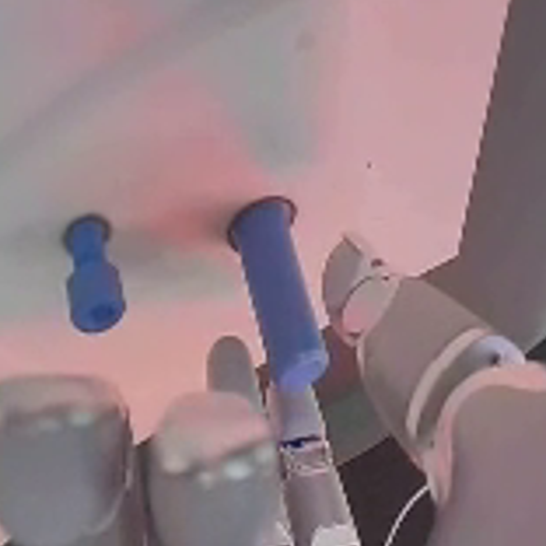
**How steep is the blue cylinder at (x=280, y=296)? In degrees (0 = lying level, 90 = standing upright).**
82°

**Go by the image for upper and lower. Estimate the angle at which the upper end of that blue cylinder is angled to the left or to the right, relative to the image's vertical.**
to the left by 16°

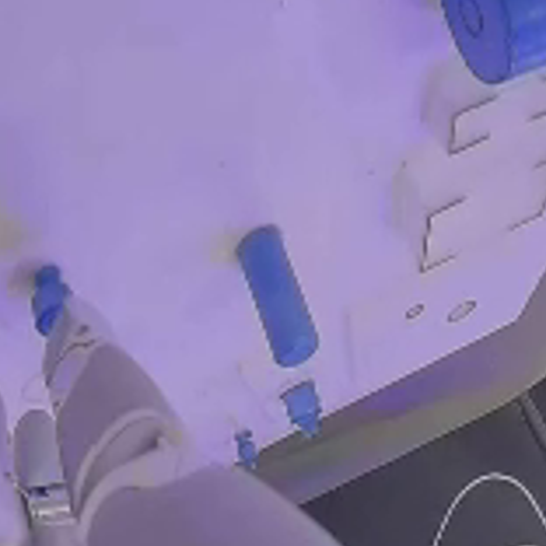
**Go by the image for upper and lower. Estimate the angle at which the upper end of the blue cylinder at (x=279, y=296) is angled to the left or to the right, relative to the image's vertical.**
to the left by 22°

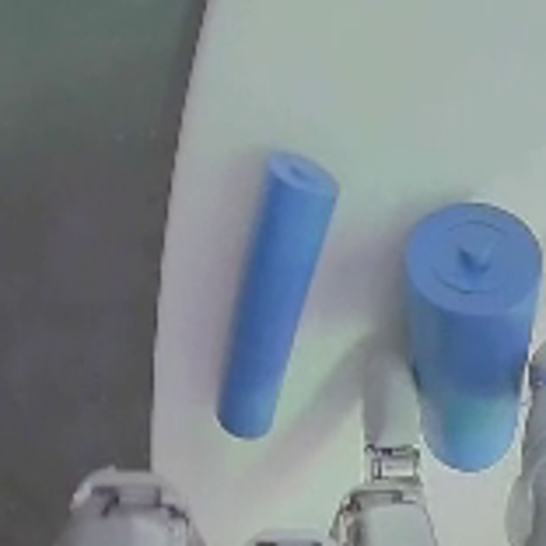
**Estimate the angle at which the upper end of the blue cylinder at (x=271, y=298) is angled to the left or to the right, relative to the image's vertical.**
to the right by 15°

